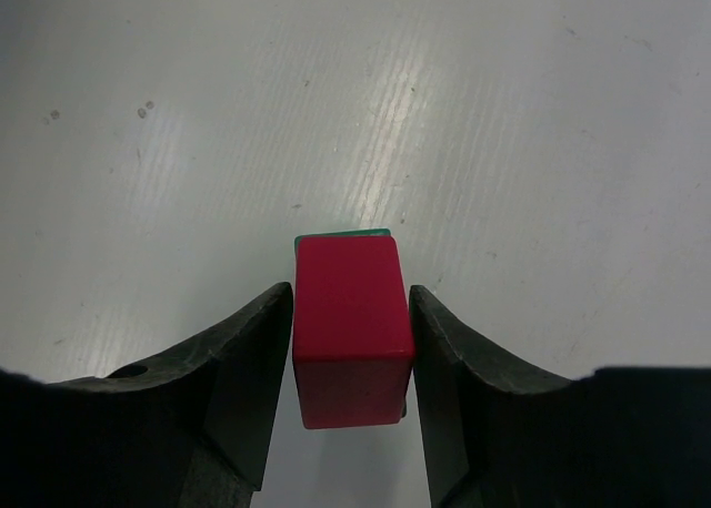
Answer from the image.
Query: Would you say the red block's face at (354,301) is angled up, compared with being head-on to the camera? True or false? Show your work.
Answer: Normal (right, down, forward): x=0.05, y=-0.62, z=-0.79
Result: True.
